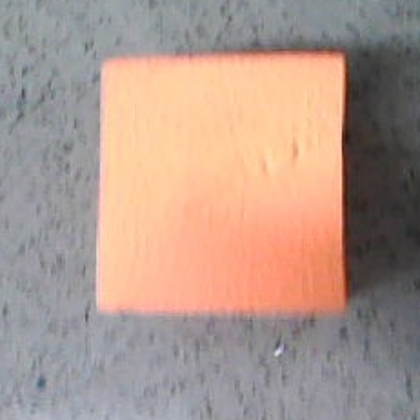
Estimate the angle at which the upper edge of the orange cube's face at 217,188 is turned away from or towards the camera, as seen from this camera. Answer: 6 deg away
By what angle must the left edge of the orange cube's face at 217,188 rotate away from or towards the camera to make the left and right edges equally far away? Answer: turn it 5 deg towards the camera
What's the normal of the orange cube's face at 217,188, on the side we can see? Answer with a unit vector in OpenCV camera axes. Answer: [-0.10, -0.08, -0.99]
